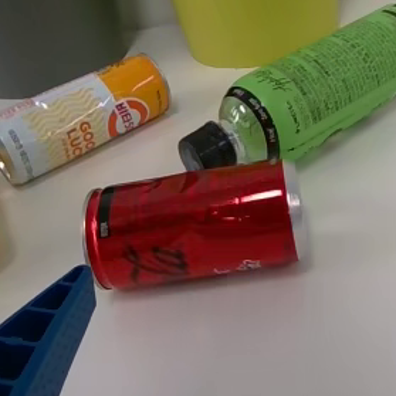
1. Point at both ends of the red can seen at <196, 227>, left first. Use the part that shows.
<83, 241> and <302, 213>
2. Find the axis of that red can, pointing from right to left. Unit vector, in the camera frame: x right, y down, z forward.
(-0.98, 0.12, 0.14)
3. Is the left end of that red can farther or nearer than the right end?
farther
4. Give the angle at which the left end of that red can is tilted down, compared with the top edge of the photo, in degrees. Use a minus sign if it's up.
7
